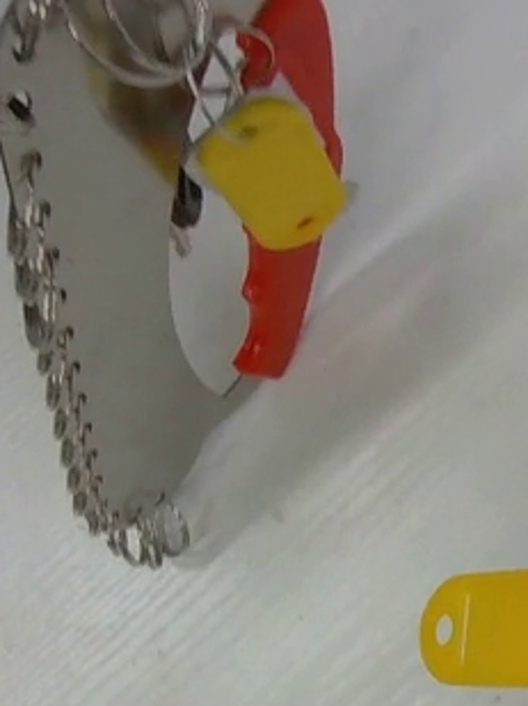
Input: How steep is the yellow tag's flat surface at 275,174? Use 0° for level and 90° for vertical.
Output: 73°.
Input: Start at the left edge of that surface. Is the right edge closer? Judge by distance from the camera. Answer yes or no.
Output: No.
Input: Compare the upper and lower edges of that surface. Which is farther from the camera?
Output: Lower.
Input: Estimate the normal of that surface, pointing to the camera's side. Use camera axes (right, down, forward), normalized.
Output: (0.35, 0.72, -0.61)
